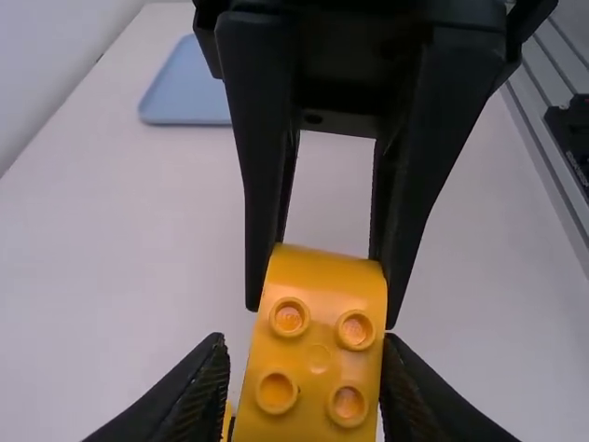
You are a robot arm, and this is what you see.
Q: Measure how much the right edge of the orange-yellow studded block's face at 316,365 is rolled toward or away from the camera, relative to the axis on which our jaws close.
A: away by 2 degrees
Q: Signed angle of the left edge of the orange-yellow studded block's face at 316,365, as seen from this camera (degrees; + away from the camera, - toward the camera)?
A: -5
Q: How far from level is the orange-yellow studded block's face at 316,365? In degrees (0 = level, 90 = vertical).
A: 19 degrees
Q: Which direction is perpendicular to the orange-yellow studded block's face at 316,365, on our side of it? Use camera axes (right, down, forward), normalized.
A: x=0.02, y=-0.33, z=-0.94
